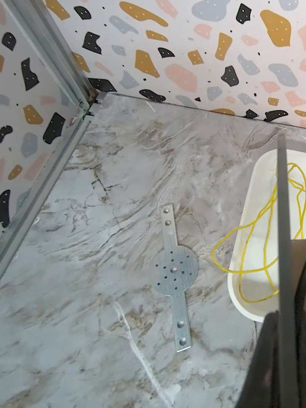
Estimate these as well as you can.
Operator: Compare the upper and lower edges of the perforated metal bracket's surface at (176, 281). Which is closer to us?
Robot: Lower.
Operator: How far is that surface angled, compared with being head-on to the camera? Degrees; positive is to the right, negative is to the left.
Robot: -12
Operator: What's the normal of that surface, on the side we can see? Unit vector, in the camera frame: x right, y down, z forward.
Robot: [-0.26, -0.41, -0.87]
